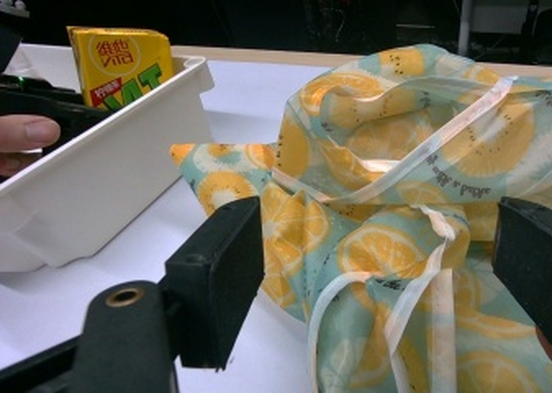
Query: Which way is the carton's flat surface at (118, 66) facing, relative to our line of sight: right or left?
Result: Right
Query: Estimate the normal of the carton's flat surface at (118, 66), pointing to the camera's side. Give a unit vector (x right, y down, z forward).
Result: x=0.58, y=0.29, z=-0.76
